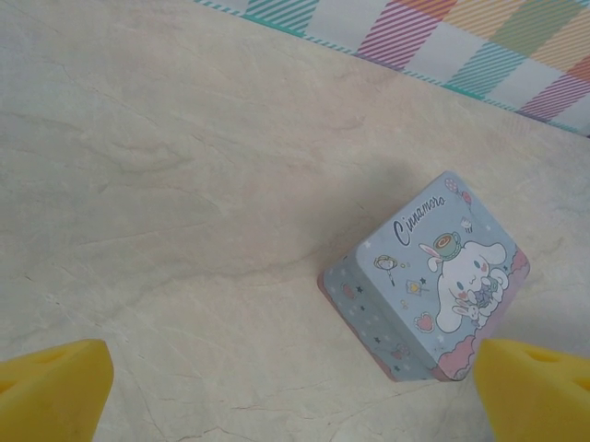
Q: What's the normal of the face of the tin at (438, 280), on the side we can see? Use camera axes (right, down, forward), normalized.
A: x=0.38, y=-0.41, z=-0.83
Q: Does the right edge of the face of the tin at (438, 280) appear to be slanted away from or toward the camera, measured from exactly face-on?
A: away from the camera
